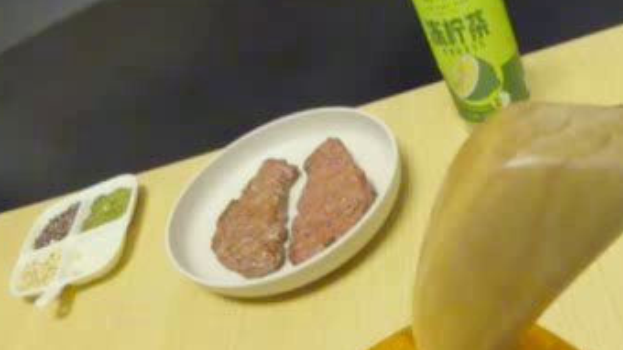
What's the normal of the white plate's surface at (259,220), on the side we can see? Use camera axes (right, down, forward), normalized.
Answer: x=-0.48, y=-0.68, z=-0.56
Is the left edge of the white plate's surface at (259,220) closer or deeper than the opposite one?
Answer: Deeper.
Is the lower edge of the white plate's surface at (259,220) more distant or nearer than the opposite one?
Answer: Nearer.
